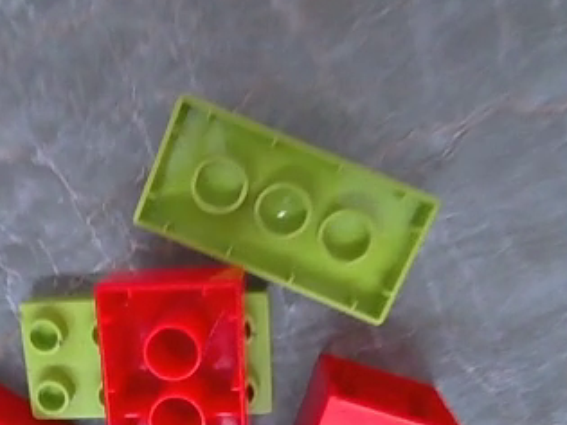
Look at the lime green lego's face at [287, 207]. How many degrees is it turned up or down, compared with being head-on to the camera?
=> 2 degrees down
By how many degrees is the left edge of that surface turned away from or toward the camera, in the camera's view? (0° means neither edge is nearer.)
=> 2 degrees toward
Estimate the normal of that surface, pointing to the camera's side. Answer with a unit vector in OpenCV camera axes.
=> x=0.03, y=0.04, z=-1.00
